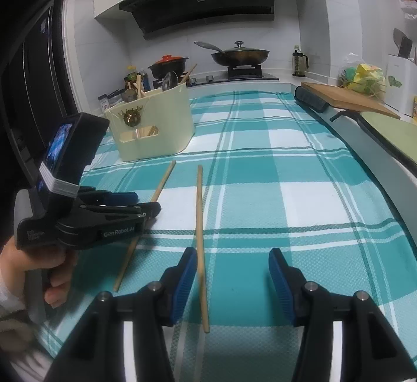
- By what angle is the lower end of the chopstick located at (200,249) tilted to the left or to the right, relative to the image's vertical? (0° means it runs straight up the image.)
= To the right by 2 degrees
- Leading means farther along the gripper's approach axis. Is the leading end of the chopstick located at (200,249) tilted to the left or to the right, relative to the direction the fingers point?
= To the left
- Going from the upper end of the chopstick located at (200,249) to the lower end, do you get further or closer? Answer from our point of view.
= Closer
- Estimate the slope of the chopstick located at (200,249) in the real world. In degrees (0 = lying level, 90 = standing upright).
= 1 degree
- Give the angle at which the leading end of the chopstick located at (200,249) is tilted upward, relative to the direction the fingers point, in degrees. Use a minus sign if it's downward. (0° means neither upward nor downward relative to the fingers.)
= 29
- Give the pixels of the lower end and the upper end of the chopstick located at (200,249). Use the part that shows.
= (206,333) and (199,164)
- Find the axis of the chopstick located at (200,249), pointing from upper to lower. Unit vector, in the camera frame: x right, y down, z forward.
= (0.04, 0.63, -0.77)
